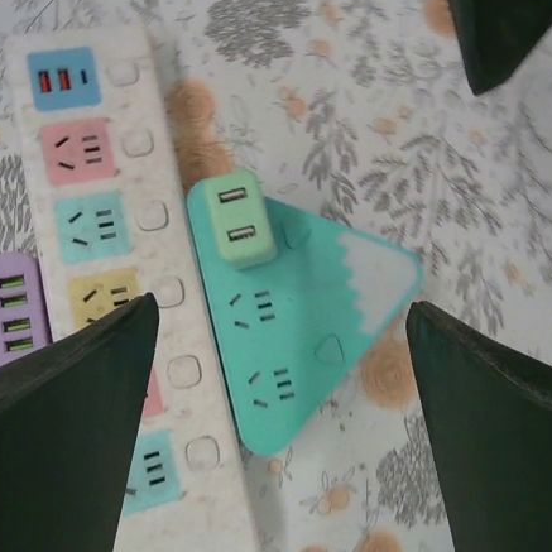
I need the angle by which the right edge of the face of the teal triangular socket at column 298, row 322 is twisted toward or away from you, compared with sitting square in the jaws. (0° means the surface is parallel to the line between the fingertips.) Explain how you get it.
Normal (right, down, forward): [0.00, -0.06, -1.00]
Line between the fingertips: [1.00, 0.01, -0.03]
Result: away from me by 2 degrees

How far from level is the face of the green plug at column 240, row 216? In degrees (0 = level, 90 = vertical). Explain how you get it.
Normal (right, down, forward): [0.02, -0.07, -1.00]
Up: [0.17, -0.11, -0.98]
Result: 9 degrees

